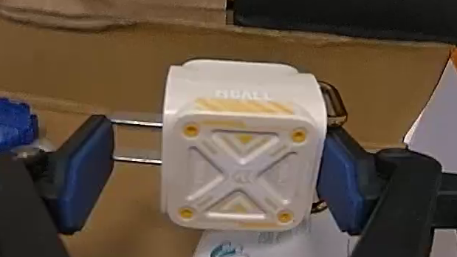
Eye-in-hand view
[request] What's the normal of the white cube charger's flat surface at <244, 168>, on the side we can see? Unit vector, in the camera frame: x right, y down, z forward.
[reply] (0.01, 0.50, -0.87)
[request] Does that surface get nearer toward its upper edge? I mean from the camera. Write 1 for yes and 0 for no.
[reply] 1
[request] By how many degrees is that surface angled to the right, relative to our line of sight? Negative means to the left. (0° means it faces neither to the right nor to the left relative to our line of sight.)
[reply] 2
